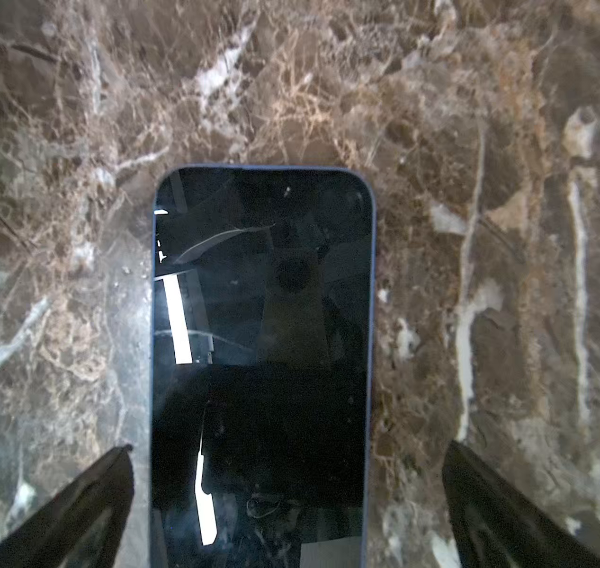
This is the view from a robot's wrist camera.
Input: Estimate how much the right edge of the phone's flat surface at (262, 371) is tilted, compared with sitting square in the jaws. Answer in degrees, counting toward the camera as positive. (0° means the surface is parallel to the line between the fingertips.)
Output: 0
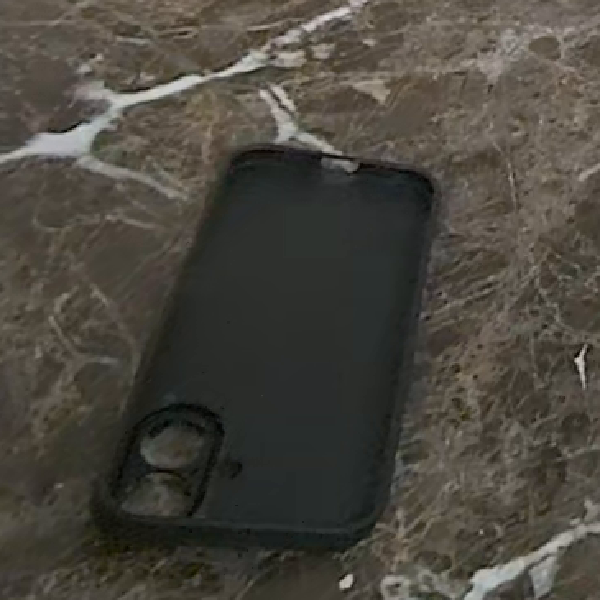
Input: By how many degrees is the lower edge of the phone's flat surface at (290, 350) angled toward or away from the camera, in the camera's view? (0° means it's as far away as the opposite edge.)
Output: toward by 40 deg
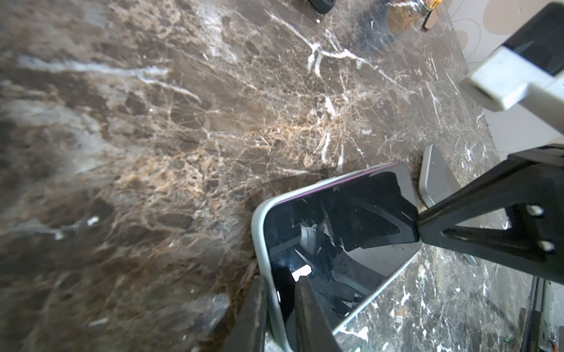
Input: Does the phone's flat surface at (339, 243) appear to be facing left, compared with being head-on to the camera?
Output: no
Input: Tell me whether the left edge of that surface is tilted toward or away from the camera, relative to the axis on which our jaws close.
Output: toward
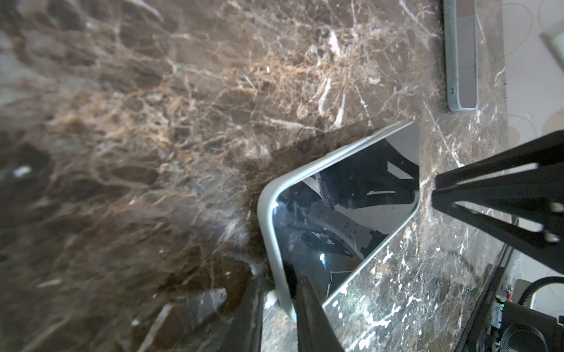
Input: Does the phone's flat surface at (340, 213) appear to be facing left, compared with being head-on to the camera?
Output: no
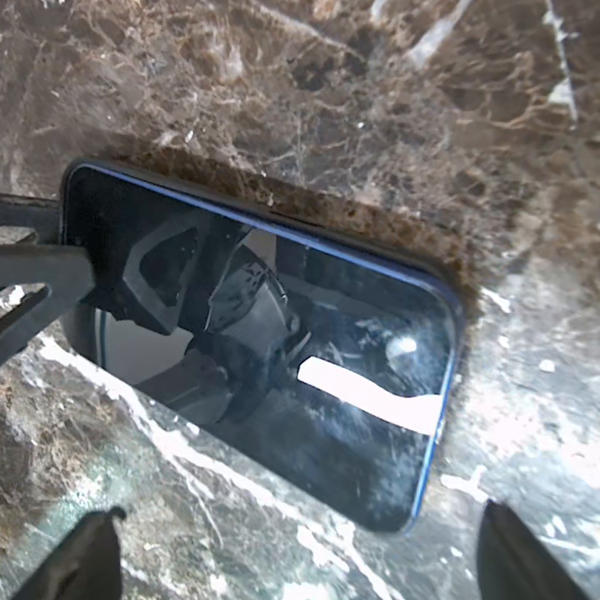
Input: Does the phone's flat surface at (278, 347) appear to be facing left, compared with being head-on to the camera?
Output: yes
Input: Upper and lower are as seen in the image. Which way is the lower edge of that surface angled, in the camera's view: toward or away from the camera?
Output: away
